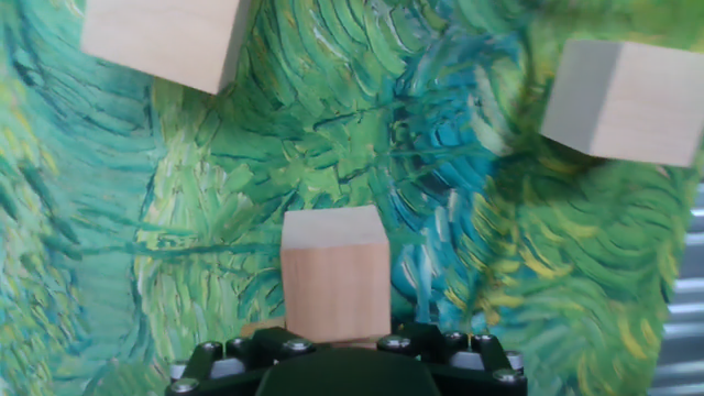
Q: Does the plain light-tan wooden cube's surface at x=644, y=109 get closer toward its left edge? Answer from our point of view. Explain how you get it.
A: Normal (right, down, forward): [0.10, 0.35, -0.93]
Result: Yes.
